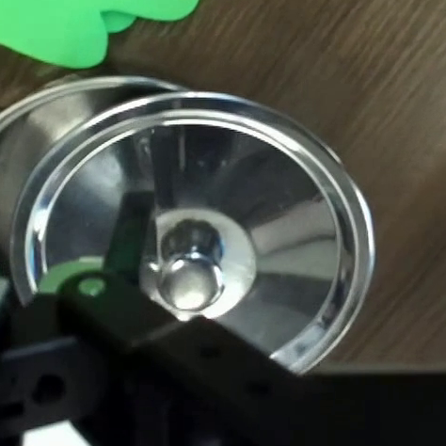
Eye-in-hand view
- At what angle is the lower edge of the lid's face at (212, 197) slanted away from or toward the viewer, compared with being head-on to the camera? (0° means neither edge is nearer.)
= 31 deg away from the viewer
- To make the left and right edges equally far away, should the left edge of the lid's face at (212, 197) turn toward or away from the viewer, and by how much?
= Turn it 2 deg toward the viewer
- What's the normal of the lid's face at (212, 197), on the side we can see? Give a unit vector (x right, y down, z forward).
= (-0.01, 0.55, -0.83)
